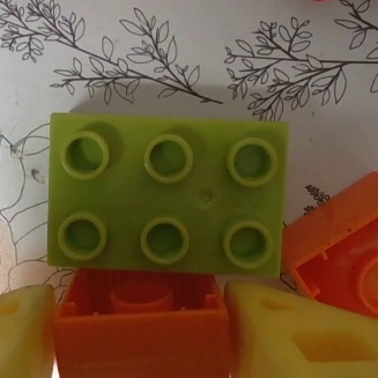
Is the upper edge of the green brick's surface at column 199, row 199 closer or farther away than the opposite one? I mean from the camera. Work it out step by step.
Normal (right, down, forward): x=0.03, y=0.19, z=-0.98
Result: Closer
